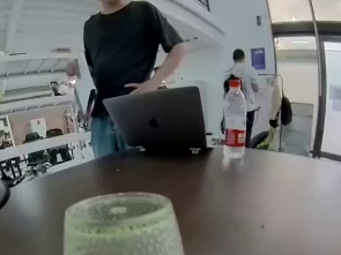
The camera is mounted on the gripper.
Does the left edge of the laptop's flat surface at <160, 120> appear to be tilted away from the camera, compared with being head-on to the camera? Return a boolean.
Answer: True
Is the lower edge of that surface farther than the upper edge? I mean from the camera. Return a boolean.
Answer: True
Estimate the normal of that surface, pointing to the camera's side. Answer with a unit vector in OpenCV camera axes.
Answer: x=-0.27, y=0.64, z=-0.72
